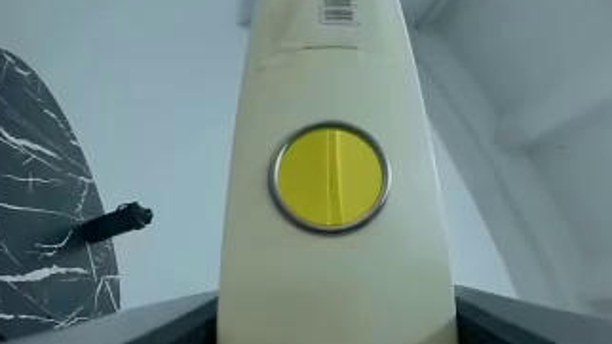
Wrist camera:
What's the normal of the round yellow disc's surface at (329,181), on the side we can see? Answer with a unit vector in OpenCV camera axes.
x=-0.06, y=-0.32, z=-0.94

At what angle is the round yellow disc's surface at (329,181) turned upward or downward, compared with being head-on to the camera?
upward by 17 degrees

